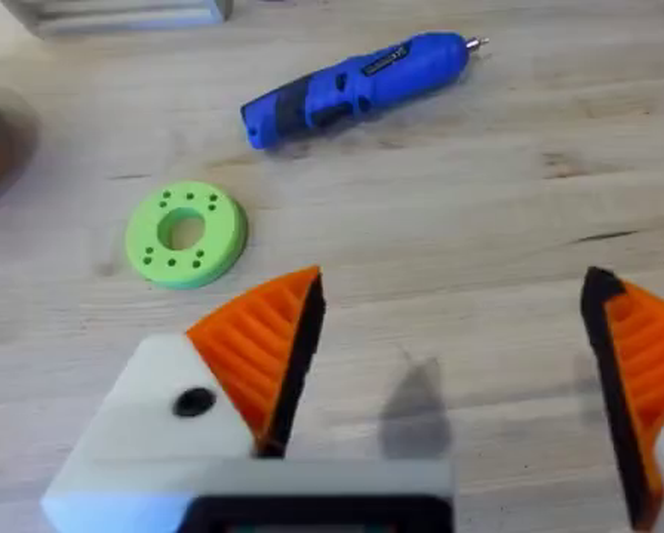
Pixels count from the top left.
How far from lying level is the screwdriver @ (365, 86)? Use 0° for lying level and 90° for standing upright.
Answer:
3°.
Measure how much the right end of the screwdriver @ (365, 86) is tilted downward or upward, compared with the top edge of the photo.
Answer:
Upward by 21°.
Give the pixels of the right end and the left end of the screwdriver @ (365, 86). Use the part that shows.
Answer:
(485, 40) and (245, 133)
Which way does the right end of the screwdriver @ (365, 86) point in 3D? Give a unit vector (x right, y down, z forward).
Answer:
(0.92, -0.39, -0.09)
